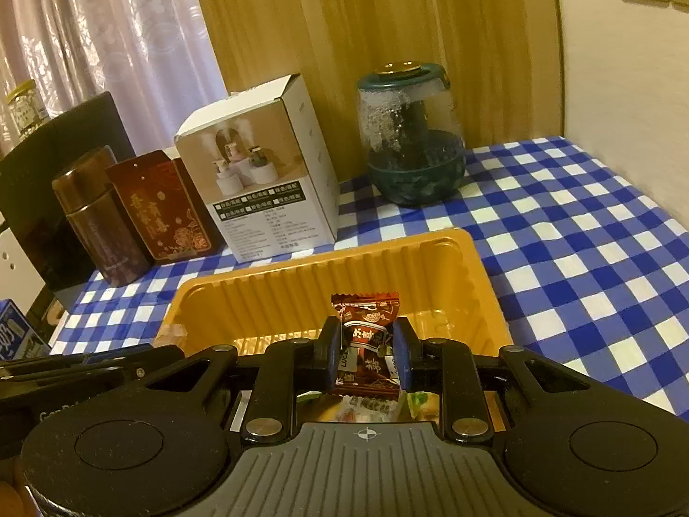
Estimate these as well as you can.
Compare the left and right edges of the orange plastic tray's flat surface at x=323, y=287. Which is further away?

The left edge.

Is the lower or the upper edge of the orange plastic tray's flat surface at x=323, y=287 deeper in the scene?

The lower edge.

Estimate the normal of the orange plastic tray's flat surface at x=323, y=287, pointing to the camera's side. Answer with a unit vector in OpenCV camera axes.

x=-0.11, y=0.42, z=-0.90

